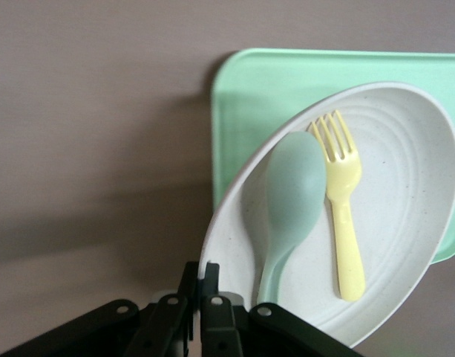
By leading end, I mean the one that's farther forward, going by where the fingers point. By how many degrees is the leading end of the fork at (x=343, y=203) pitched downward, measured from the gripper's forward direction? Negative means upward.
68
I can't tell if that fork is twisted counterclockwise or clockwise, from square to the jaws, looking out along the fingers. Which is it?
CCW
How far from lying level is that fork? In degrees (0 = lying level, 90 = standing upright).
3 deg
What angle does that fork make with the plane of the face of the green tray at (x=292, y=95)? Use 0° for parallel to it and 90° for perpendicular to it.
2 deg
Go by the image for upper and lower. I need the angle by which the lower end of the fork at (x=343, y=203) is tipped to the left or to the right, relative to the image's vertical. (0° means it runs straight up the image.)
4 deg right
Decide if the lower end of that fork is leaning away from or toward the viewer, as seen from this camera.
away
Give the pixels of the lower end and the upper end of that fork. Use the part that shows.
(x=350, y=301) and (x=335, y=110)
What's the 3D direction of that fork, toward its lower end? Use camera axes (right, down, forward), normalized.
(0.25, 0.86, 0.44)
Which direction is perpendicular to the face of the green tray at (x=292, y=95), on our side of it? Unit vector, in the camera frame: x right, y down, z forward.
(0.39, 0.30, -0.87)
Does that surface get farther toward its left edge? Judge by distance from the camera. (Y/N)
N
